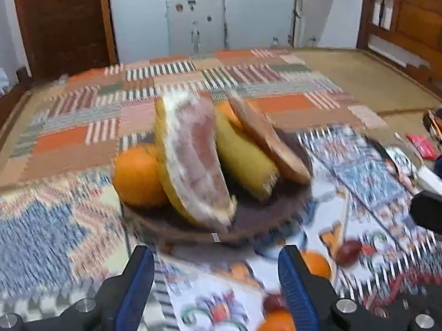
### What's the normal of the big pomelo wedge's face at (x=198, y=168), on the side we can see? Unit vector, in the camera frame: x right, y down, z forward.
x=0.57, y=-0.22, z=-0.79

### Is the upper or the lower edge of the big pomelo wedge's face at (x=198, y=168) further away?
upper

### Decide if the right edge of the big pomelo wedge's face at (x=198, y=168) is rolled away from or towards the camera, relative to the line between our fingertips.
away

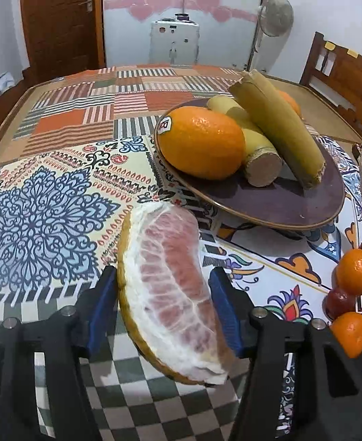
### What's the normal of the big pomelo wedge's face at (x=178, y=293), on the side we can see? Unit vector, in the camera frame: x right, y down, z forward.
x=0.41, y=-0.60, z=-0.69

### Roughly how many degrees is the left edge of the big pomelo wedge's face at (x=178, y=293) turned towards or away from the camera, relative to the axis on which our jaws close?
20° towards

